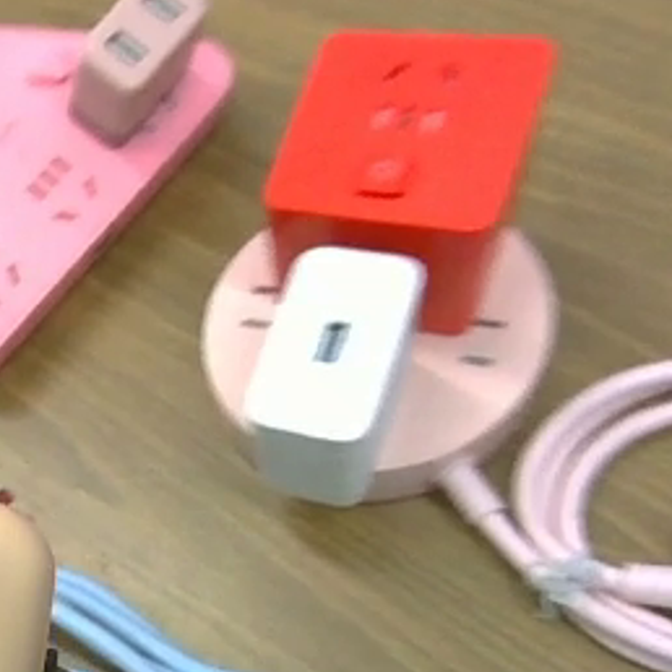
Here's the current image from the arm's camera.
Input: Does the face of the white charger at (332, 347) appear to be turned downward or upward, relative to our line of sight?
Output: Up
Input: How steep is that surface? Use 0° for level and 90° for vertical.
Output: 1 degree
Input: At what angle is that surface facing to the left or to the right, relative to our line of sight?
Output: 3 degrees left
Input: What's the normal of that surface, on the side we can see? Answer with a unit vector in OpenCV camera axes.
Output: [-0.04, -0.45, -0.89]
